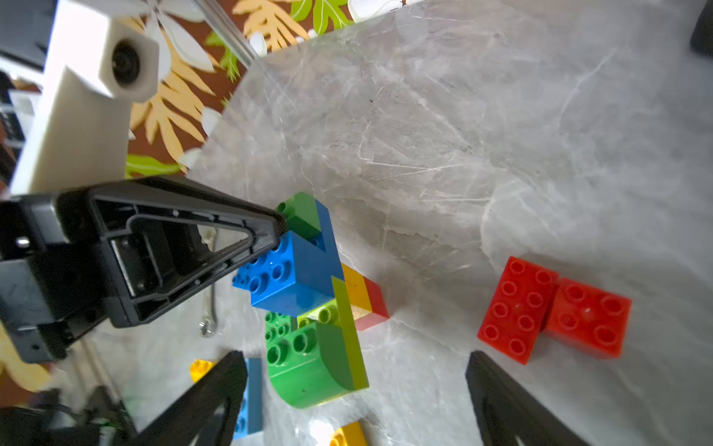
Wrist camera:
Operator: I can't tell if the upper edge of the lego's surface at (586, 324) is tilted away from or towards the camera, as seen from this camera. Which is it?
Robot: away
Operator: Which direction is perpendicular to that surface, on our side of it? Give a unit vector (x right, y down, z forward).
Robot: [-0.45, -0.45, -0.77]
